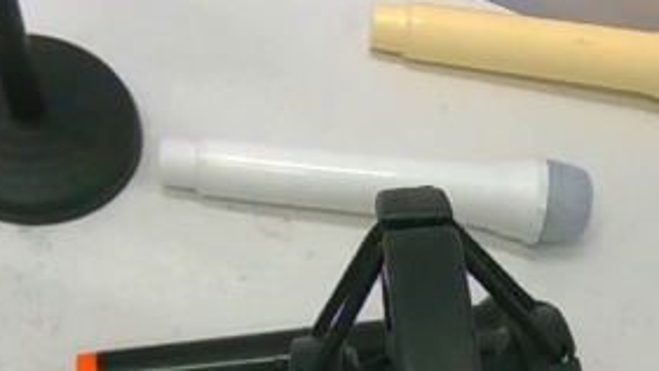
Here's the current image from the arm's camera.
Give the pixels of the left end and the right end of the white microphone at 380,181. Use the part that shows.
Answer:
158,165 and 592,198
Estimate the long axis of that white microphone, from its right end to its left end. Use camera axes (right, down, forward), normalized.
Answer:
(-1.00, -0.05, 0.03)
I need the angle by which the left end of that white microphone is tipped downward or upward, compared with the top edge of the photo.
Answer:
4 degrees up
